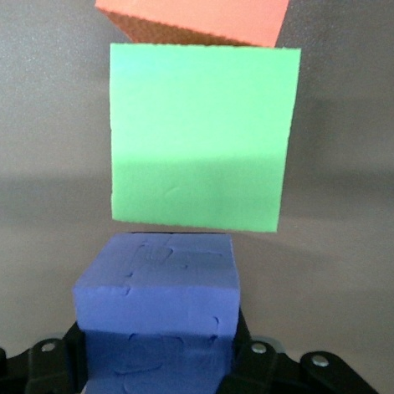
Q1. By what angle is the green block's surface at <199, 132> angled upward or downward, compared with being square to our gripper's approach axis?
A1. down by 8°

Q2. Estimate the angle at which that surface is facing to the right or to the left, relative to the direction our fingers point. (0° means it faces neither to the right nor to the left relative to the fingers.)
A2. left by 5°

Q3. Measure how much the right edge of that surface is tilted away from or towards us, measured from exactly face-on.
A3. towards by 2°

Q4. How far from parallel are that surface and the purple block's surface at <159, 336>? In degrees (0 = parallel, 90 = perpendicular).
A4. 2°

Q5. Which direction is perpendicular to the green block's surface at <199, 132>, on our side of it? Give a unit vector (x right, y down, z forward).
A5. x=-0.05, y=0.20, z=-0.98

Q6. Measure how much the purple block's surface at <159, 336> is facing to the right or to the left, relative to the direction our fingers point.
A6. left by 3°

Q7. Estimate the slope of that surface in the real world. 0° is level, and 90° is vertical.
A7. 2°

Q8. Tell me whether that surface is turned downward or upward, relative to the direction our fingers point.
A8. down

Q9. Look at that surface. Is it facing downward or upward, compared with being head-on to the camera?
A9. down

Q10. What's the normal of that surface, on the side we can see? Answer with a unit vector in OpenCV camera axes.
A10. x=-0.02, y=0.22, z=-0.98

